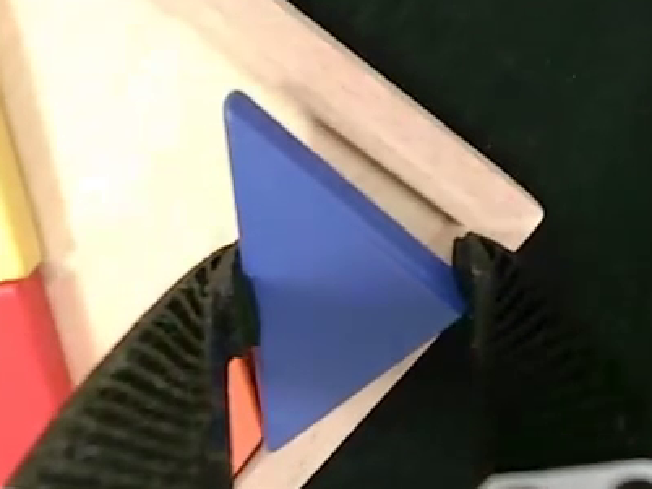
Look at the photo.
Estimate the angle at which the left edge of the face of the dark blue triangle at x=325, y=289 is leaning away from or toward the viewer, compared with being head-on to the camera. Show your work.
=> Normal (right, down, forward): (-0.11, 0.50, -0.86)
Result: Away by 8°
